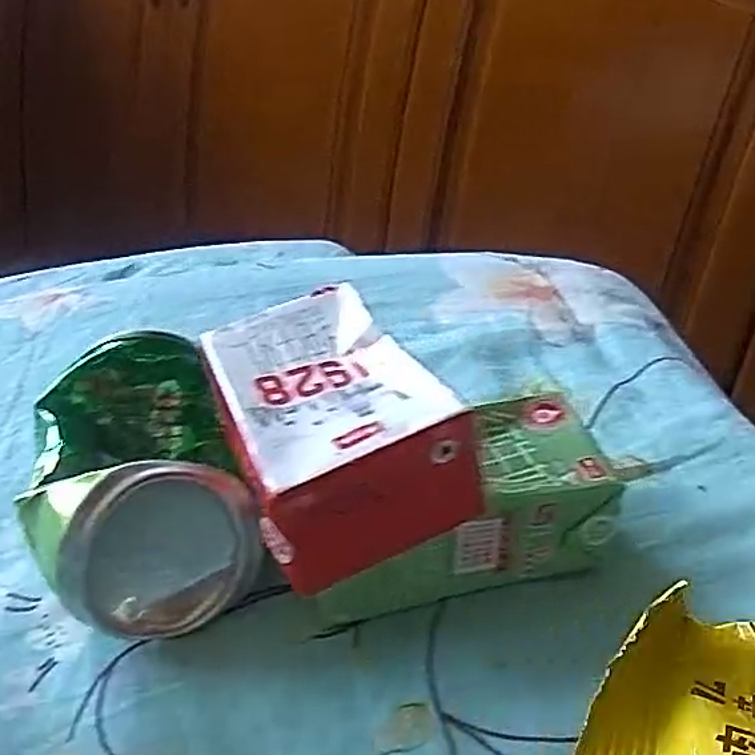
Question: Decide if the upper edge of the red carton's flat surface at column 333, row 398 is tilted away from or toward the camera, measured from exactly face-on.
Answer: Away from the camera.

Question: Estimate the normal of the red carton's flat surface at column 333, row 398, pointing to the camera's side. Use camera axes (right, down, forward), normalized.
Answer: [-0.13, -0.83, -0.55]

